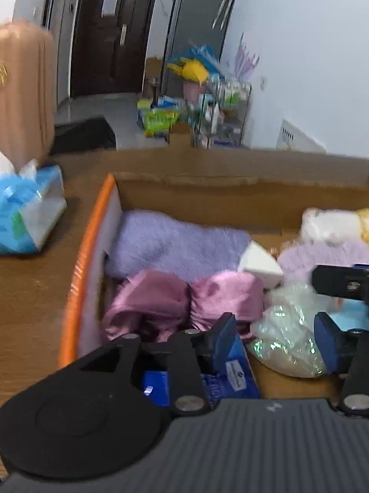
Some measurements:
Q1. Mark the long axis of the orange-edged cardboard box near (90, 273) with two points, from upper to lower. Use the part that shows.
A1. (118, 177) and (75, 371)

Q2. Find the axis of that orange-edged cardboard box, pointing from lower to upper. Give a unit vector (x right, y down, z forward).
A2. [-0.05, -0.63, 0.77]

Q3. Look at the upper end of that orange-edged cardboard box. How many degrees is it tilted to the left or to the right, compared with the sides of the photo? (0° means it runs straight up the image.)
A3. Right by 13°.

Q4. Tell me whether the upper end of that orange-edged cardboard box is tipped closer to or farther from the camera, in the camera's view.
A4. Farther.

